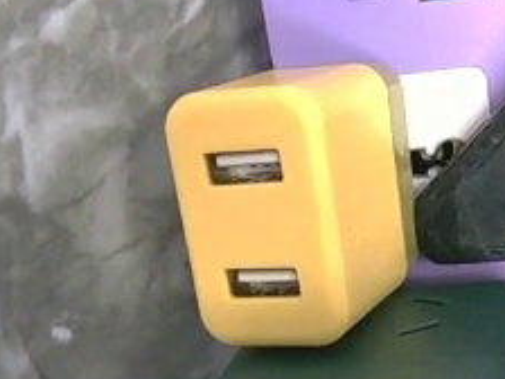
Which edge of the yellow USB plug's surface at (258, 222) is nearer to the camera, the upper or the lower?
Upper
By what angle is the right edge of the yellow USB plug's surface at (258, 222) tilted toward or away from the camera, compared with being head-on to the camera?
20° toward
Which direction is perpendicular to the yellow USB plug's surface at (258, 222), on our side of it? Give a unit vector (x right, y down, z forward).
[-0.34, 0.19, -0.92]
